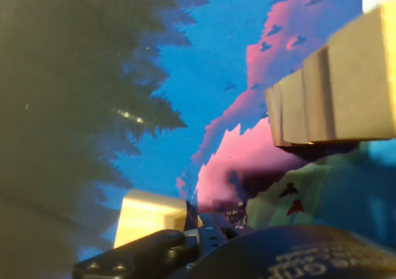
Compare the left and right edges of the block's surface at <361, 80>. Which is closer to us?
the right edge
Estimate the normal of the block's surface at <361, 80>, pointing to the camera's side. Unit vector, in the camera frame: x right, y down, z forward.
(-1.00, 0.09, -0.02)
